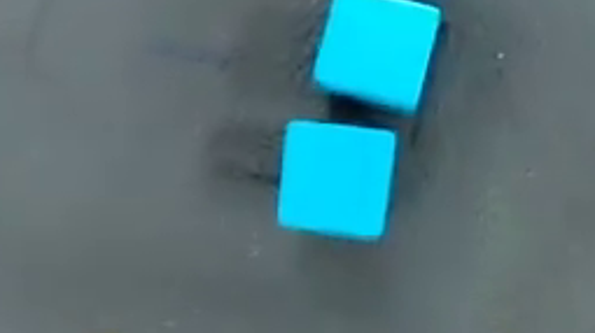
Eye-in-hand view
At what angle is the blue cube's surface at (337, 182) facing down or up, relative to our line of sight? down by 5 degrees
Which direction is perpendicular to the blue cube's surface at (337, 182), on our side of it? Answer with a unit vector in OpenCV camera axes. x=-0.18, y=0.05, z=-0.98
